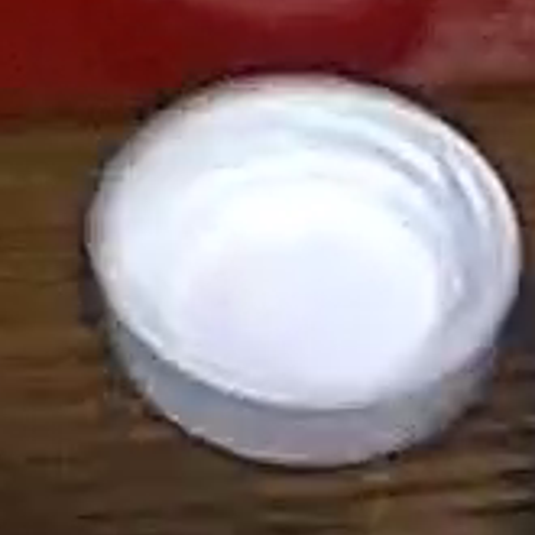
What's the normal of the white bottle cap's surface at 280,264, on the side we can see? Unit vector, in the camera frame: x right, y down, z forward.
x=0.03, y=-0.58, z=-0.81
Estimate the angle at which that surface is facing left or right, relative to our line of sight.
Right by 2°
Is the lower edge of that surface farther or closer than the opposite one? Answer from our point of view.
Closer
